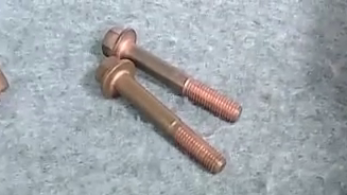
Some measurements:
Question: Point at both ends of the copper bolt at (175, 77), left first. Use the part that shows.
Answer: (105, 33) and (238, 118)

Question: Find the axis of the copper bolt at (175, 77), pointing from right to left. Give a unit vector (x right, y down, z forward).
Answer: (-0.82, -0.49, 0.28)

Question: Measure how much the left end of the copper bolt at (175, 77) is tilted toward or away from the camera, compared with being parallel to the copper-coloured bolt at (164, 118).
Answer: 8° toward

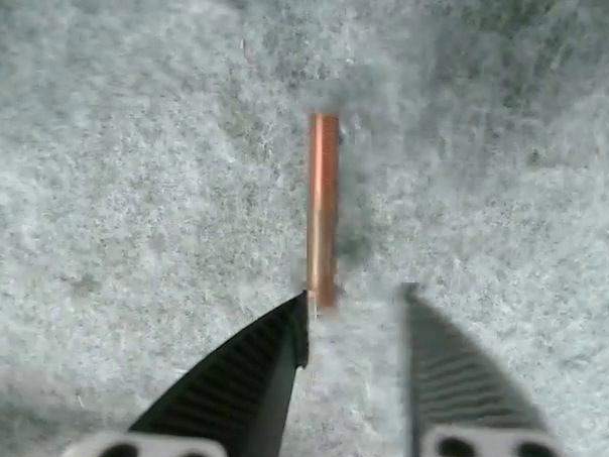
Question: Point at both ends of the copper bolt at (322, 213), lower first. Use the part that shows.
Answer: (321, 311) and (324, 113)

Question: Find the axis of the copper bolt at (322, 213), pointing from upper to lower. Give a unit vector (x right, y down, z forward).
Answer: (0.00, 0.91, 0.41)

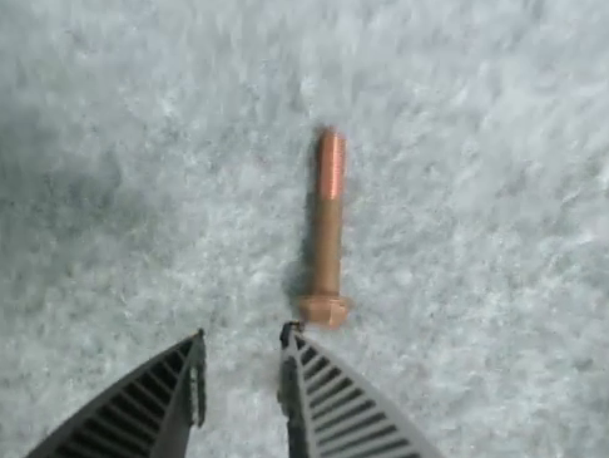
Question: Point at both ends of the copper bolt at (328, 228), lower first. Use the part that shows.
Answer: (323, 326) and (334, 128)

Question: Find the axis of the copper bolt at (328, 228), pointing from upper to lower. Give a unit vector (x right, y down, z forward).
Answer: (-0.06, 0.95, -0.29)

